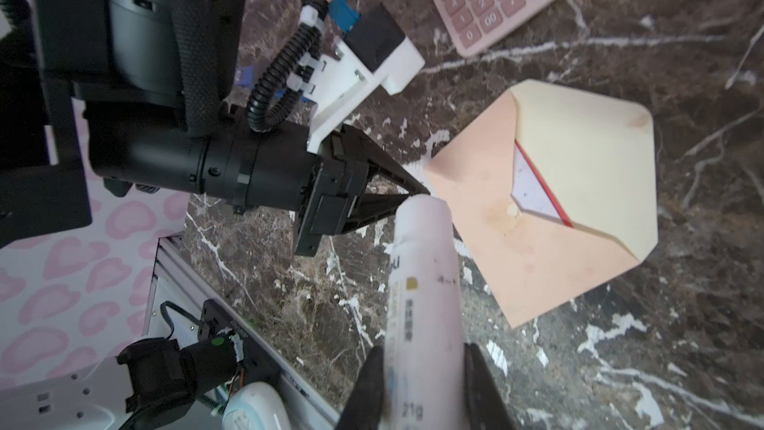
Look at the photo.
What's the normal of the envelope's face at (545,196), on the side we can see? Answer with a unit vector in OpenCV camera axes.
(-0.59, 0.06, -0.80)

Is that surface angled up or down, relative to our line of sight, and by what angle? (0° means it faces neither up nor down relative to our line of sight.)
1 deg down

